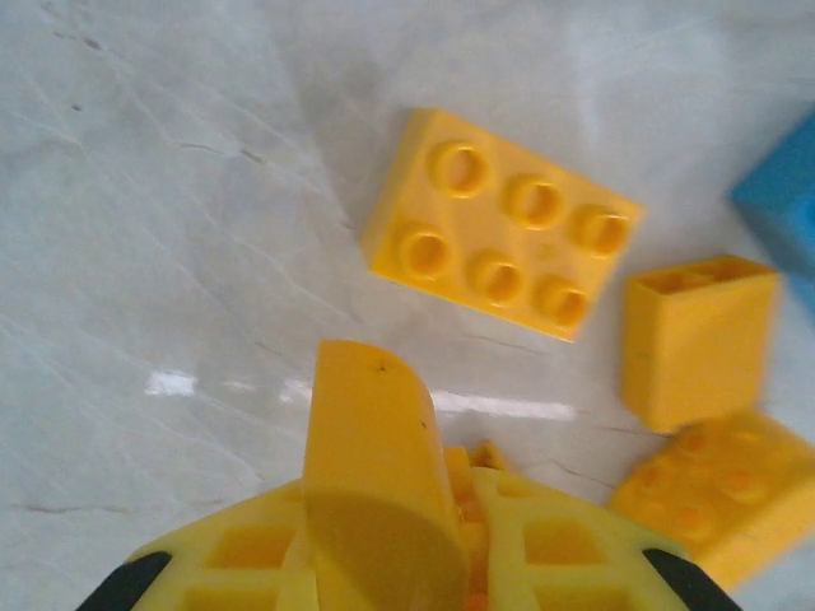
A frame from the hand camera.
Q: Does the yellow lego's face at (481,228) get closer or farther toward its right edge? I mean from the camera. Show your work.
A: Normal (right, down, forward): [0.21, 0.40, -0.89]
Result: Farther.
